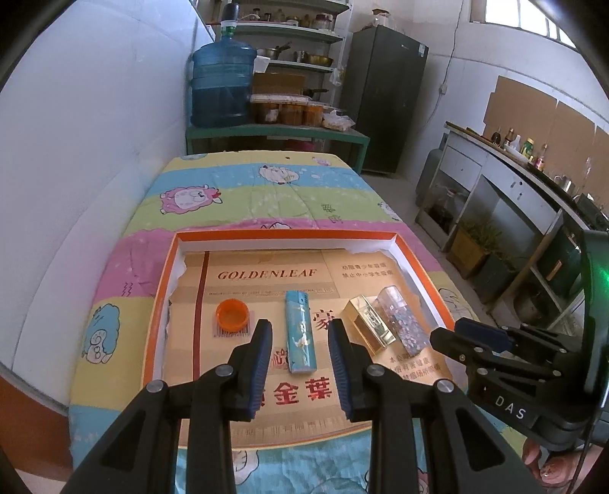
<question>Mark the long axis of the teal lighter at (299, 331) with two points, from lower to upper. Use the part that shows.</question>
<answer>(303, 373) and (295, 290)</answer>
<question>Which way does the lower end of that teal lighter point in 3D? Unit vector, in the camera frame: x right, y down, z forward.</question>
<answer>[0.10, 0.70, -0.71]</answer>
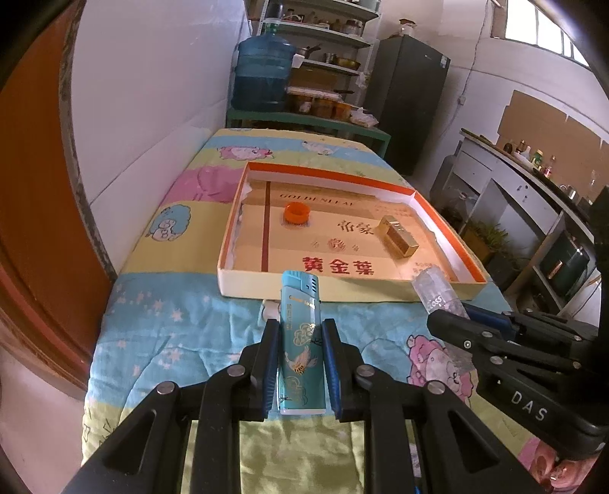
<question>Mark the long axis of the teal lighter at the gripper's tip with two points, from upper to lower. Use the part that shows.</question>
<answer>(300, 270) and (300, 414)</answer>
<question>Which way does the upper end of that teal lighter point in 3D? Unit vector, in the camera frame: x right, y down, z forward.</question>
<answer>[-0.01, -0.77, 0.64]</answer>
